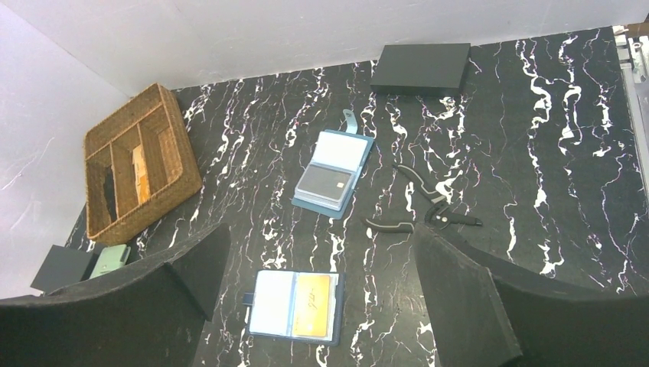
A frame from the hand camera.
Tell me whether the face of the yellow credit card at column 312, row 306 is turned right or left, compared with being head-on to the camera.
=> Left
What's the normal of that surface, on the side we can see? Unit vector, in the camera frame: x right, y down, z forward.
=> x=-0.36, y=-0.43, z=-0.83
